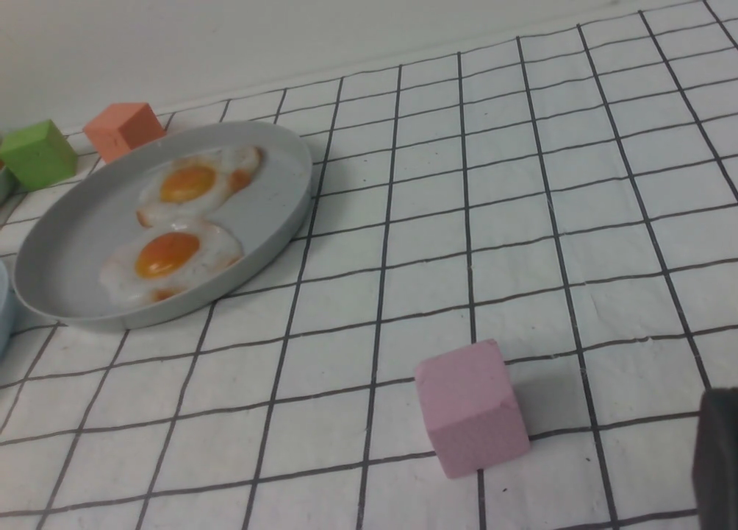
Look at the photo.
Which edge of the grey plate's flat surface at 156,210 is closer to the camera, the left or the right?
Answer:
right
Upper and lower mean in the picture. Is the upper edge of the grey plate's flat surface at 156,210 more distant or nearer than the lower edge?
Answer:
more distant
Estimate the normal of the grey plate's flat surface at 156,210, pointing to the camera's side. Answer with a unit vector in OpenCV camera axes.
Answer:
(-0.35, -0.69, -0.64)
